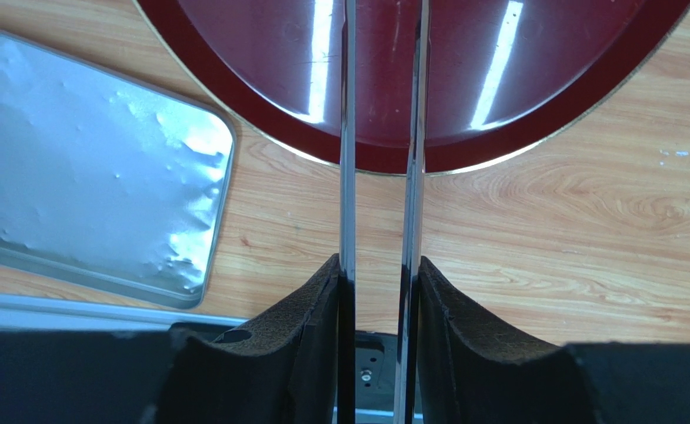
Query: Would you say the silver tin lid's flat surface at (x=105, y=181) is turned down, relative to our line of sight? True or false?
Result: true
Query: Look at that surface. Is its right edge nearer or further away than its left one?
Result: nearer
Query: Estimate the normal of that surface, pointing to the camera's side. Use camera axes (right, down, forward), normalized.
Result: x=-0.08, y=0.53, z=-0.85
